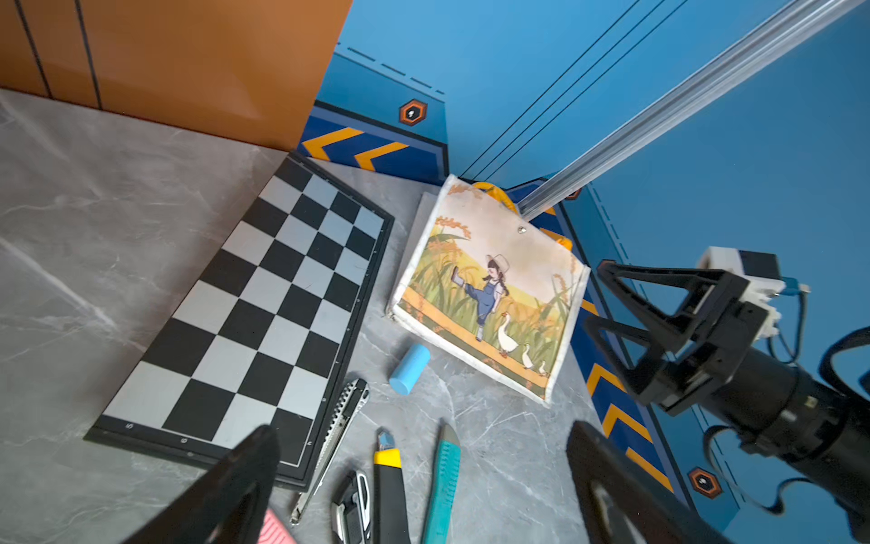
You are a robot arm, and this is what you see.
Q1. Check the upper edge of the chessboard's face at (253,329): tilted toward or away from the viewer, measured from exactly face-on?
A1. away

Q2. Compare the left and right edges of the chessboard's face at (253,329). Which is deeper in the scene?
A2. right

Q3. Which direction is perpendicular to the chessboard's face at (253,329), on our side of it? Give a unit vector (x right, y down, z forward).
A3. x=0.62, y=-0.39, z=-0.68

